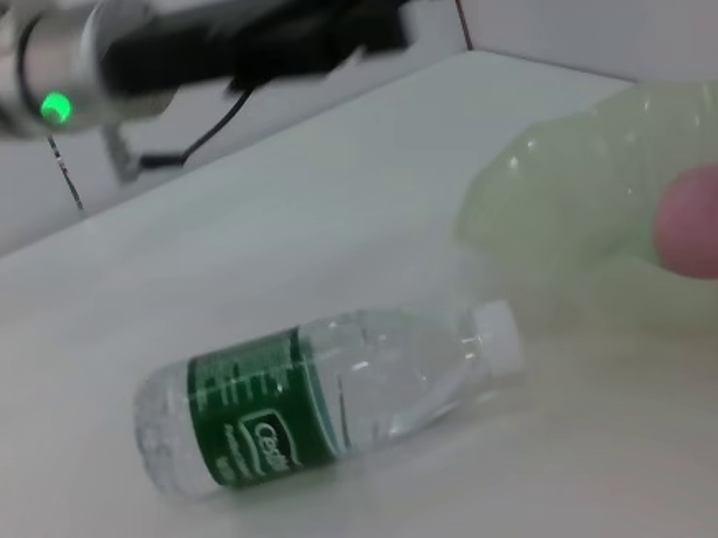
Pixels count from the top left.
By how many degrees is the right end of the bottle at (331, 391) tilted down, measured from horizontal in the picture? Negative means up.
-17
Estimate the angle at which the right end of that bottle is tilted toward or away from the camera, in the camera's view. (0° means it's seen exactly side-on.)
2 deg away.
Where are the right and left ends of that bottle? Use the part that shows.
(519, 336) and (139, 449)
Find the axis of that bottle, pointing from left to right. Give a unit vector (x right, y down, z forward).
(0.96, -0.27, 0.09)
